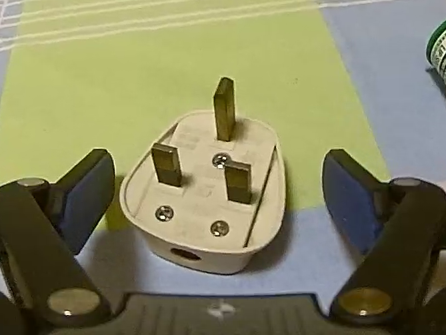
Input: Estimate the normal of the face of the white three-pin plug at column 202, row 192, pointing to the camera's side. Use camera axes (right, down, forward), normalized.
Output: (-0.07, -0.52, -0.85)
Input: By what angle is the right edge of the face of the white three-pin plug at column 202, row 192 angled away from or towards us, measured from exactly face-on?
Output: towards by 7 deg
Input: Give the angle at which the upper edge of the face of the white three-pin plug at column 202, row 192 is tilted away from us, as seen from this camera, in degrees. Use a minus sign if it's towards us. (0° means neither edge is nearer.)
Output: 29
